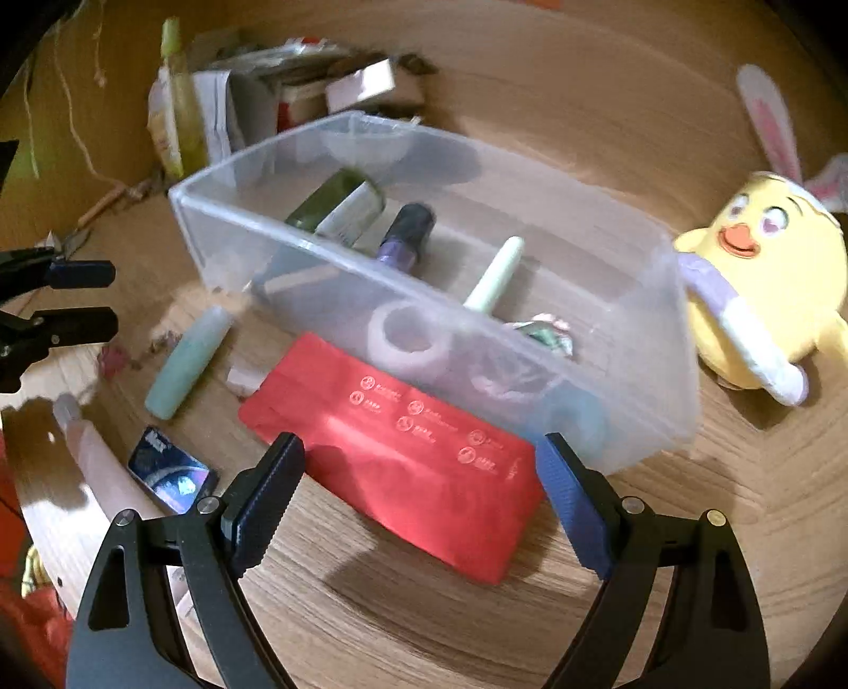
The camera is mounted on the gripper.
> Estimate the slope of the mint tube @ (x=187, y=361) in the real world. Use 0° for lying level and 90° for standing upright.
0°
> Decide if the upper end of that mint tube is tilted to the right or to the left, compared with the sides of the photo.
to the right
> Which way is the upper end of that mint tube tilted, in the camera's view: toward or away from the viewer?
away from the viewer
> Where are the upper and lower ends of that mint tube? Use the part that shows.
(x=225, y=307) and (x=154, y=417)
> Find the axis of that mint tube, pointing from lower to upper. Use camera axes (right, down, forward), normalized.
(0.24, -0.76, 0.60)
